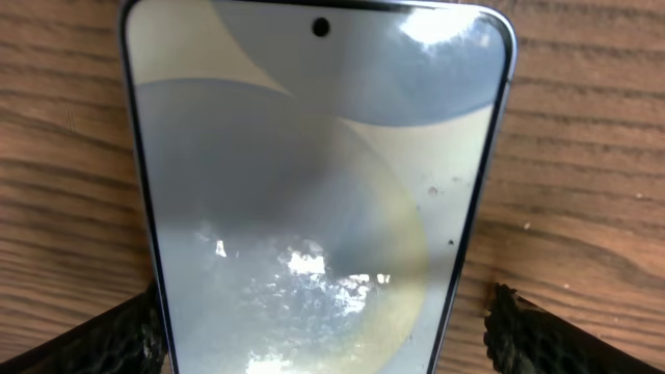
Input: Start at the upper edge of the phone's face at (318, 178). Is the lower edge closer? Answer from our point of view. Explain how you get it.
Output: Normal (right, down, forward): (0.02, 0.36, -0.93)
Result: No.
